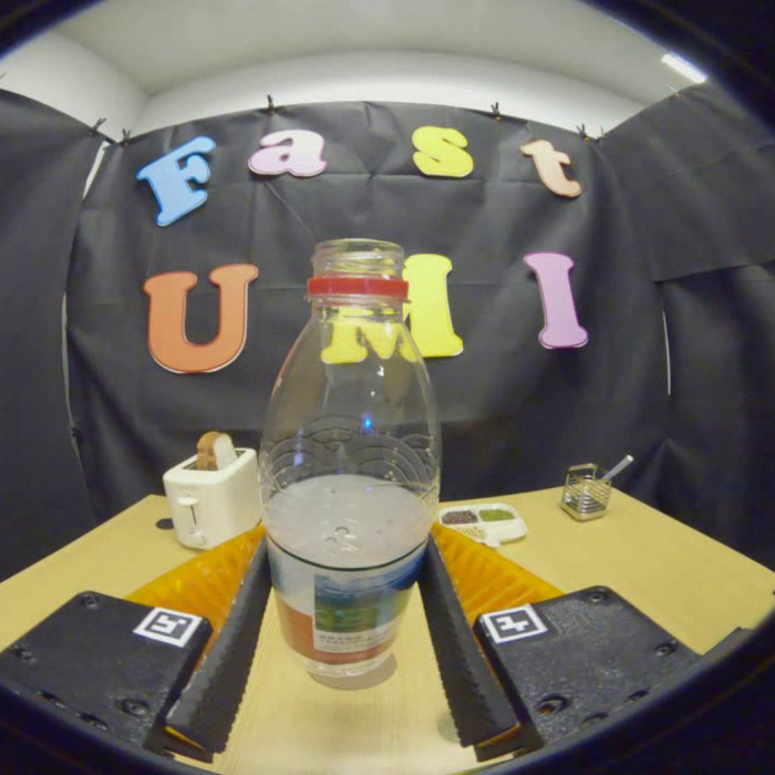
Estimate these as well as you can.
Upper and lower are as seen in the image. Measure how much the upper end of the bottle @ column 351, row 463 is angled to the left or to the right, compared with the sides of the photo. 5 degrees right
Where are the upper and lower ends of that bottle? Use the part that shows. column 367, row 239 and column 329, row 678
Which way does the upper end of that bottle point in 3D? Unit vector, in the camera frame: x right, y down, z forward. [0.06, -1.00, 0.01]
